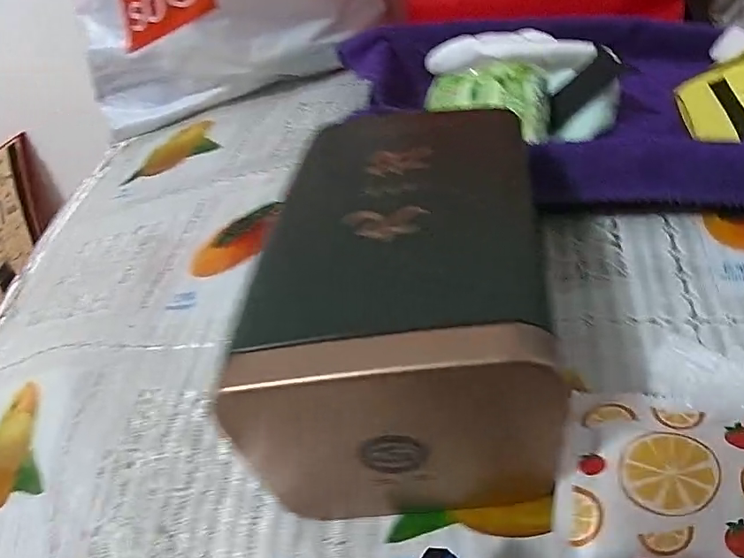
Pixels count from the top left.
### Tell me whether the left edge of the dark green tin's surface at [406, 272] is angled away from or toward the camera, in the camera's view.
away from the camera

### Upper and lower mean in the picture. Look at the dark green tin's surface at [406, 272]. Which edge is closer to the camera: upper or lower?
the lower edge

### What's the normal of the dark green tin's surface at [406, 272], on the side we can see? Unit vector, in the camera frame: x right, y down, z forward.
(-0.21, -0.73, -0.65)

